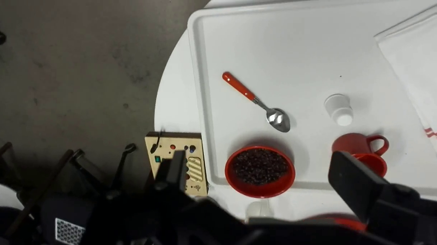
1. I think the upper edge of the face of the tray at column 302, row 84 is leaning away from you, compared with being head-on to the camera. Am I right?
No.
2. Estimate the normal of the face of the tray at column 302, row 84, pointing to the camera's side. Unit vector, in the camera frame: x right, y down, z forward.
(-0.22, 0.51, -0.83)
